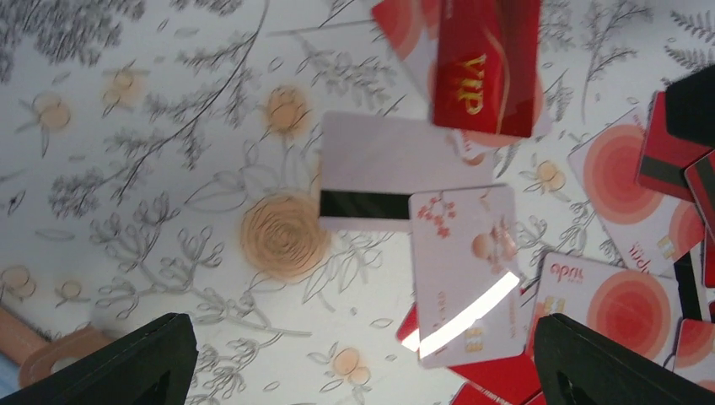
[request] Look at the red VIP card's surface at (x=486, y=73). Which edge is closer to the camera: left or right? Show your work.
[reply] Normal (right, down, forward): x=0.18, y=0.00, z=-0.98
Result: left
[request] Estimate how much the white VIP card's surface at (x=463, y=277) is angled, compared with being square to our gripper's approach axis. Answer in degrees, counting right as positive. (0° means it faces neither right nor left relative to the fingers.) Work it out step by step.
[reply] Normal (right, down, forward): x=0.15, y=0.02, z=-0.99
Fingers: x=0.02, y=-0.42, z=0.91
Result: 11
